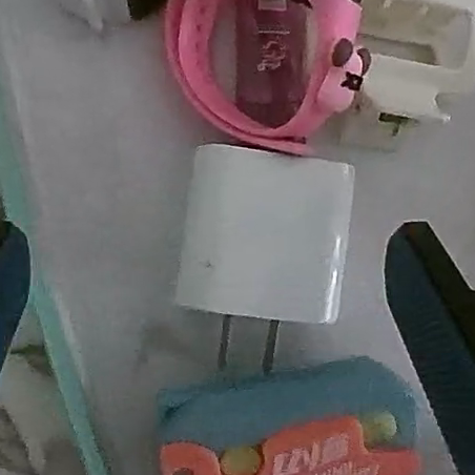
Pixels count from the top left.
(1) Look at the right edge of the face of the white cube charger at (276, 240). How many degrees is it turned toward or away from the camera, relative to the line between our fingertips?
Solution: Away by 7 deg.
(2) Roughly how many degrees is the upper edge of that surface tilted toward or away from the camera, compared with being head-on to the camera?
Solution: Away by 1 deg.
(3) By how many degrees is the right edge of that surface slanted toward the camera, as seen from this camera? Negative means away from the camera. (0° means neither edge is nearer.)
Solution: -14
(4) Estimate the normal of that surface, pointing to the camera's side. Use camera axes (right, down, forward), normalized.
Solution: [0.19, -0.02, -0.98]
